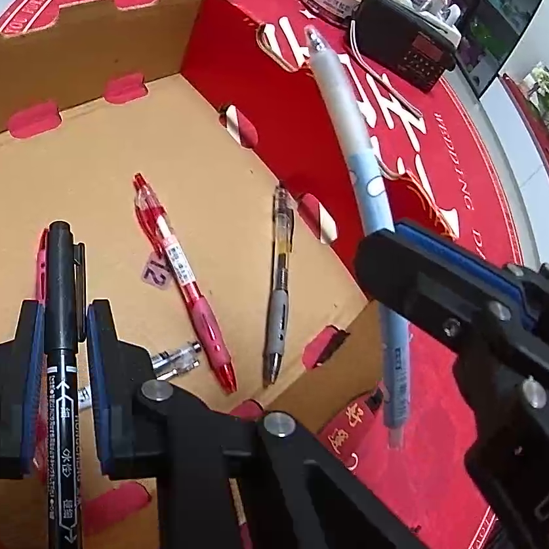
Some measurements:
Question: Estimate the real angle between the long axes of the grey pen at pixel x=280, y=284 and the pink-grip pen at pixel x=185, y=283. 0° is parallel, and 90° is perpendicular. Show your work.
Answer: Ends: upper x=282, y=183; lower x=268, y=384
Axis, lower to upper (right, down, forward): [0.05, -0.86, 0.51]
Other ends: upper x=132, y=175; lower x=234, y=392
Other axis, lower to upper: [-0.48, -0.87, 0.13]
Result: 38 degrees

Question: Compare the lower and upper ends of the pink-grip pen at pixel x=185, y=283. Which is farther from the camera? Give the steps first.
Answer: Ends: upper x=132, y=175; lower x=234, y=392
Axis, lower to upper (right, down, forward): [-0.48, -0.87, 0.13]
Result: the upper end

